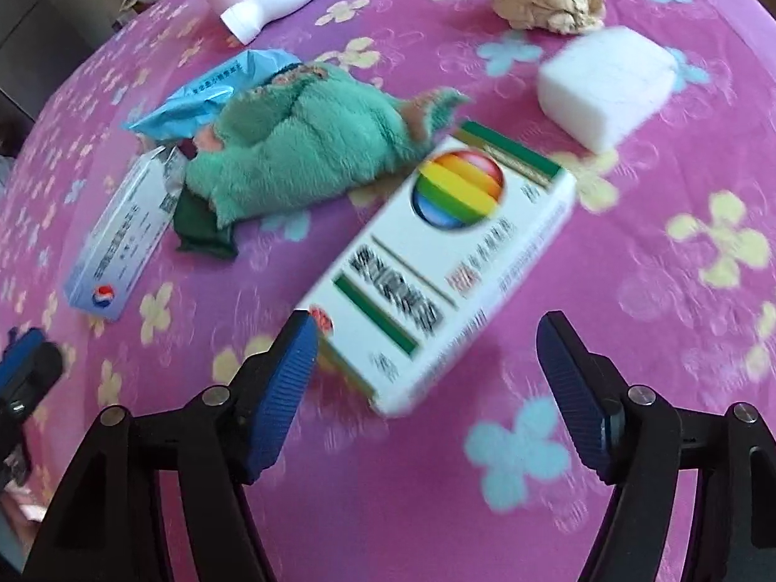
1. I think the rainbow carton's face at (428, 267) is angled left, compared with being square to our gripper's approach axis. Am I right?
yes
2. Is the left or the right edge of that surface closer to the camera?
right
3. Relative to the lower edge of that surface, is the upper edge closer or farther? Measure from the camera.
farther
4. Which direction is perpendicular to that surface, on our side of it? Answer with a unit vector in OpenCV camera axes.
(-0.34, -0.26, -0.90)
